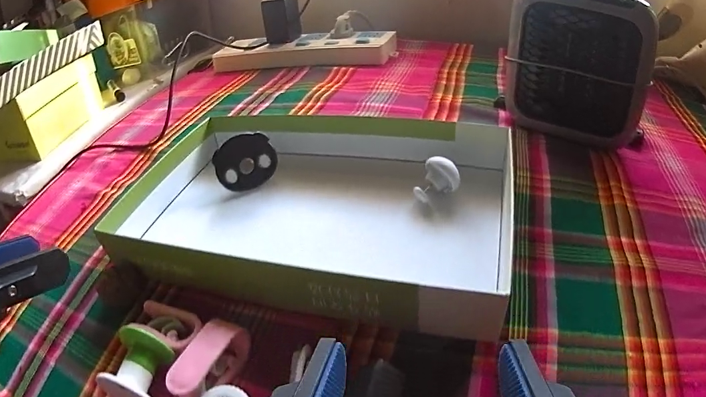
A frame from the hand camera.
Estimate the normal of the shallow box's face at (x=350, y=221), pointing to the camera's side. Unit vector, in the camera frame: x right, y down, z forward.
(-0.12, -0.79, -0.61)
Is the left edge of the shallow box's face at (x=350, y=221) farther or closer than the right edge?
Farther
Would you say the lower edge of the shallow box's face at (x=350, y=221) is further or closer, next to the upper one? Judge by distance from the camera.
Closer
